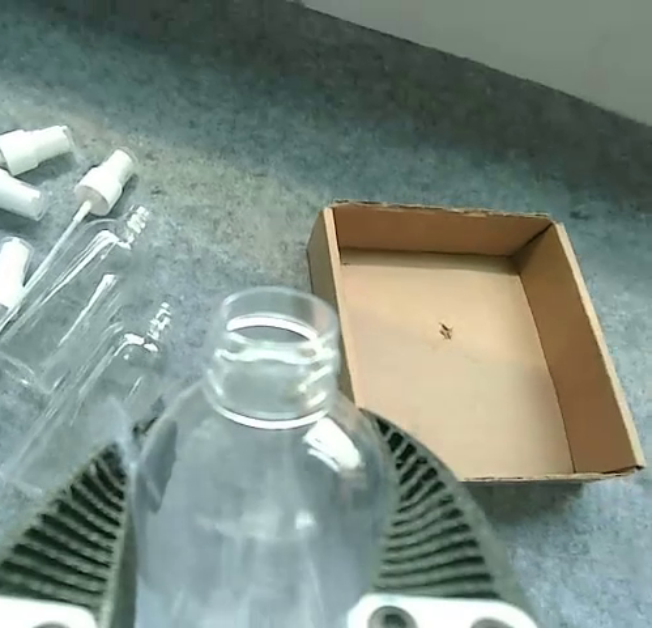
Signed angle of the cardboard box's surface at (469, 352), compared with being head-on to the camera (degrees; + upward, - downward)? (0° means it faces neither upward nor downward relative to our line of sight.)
25
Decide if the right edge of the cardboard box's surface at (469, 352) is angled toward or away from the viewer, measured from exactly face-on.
away from the viewer
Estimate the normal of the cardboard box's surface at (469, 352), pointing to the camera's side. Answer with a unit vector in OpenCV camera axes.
[0.30, -0.43, -0.85]
